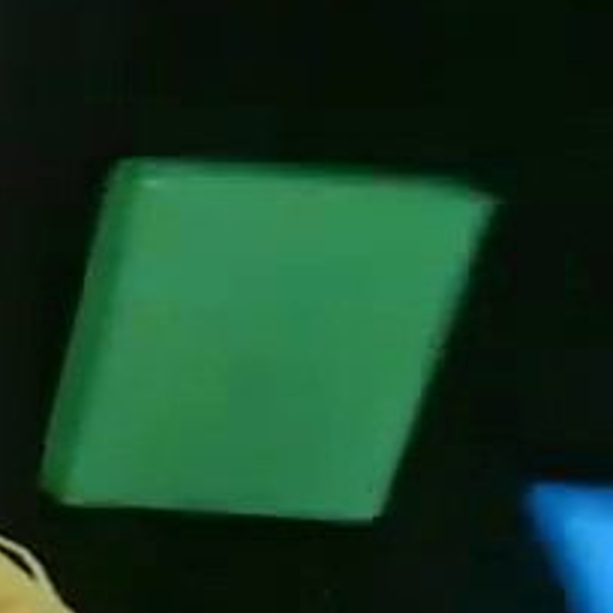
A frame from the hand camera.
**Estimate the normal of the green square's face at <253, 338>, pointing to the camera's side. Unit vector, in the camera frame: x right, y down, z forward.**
(0.44, 0.35, -0.83)

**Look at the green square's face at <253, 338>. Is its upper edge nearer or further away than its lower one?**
nearer

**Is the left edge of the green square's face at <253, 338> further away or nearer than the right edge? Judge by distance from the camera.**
nearer

